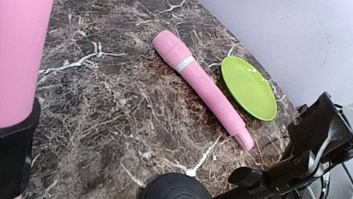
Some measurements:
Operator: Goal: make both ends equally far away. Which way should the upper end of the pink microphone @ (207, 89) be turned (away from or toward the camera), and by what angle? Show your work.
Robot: Ends: upper (157, 35); lower (251, 148)
Axis, lower to upper (right, down, forward): (-0.65, -0.76, 0.06)
Result: turn it 1 degree toward the camera
